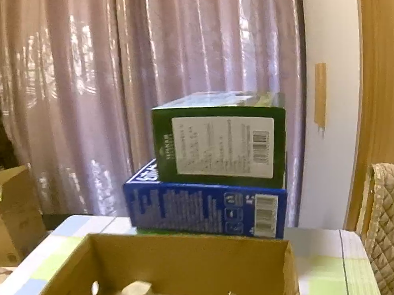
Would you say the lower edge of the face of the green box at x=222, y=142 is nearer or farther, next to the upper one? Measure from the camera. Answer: farther
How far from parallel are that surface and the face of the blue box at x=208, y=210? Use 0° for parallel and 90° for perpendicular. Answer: 1 degree
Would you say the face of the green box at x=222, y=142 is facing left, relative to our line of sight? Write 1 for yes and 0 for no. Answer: 1
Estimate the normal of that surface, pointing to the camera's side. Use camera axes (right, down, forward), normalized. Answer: [-0.27, 0.28, -0.92]
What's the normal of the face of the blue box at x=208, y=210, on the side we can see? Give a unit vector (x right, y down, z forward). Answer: [-0.27, 0.26, -0.93]
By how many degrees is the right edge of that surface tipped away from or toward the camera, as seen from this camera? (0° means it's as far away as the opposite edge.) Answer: 16 degrees toward
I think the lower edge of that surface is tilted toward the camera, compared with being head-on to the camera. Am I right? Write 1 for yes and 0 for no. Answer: 0
